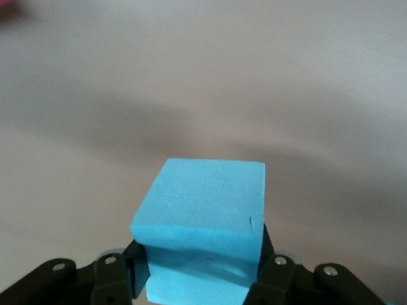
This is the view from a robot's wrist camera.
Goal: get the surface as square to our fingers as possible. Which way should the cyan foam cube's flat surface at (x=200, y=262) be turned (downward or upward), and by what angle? turn it 18 degrees up
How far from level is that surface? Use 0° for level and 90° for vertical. 7 degrees
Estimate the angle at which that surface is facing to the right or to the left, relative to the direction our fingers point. 10 degrees left
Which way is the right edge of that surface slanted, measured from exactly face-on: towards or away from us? towards
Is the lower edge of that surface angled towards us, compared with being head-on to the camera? no
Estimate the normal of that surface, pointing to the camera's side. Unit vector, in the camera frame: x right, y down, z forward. (-0.22, 0.43, -0.88)
